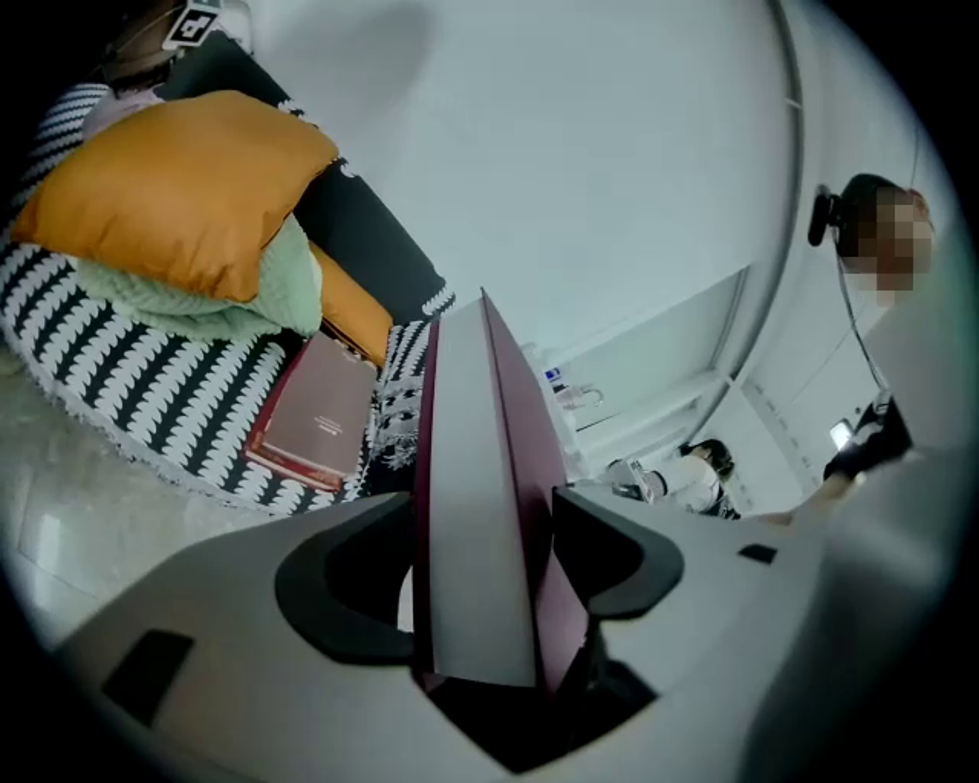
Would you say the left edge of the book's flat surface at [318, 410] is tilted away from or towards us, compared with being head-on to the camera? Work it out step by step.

Normal (right, down, forward): x=0.86, y=-0.37, z=-0.35
Result: Towards.

